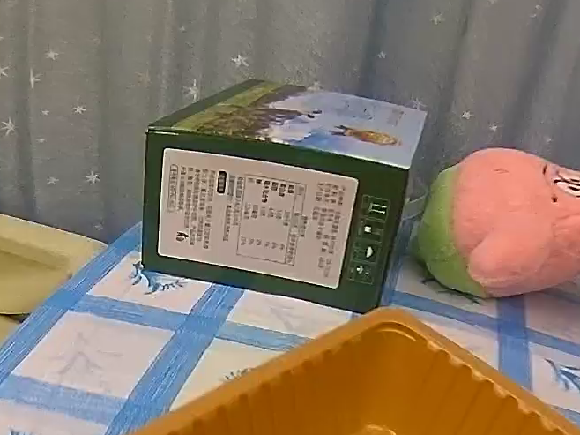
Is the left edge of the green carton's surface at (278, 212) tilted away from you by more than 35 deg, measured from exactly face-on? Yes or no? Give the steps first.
Normal (right, down, forward): x=-0.23, y=0.31, z=-0.93
Result: No.

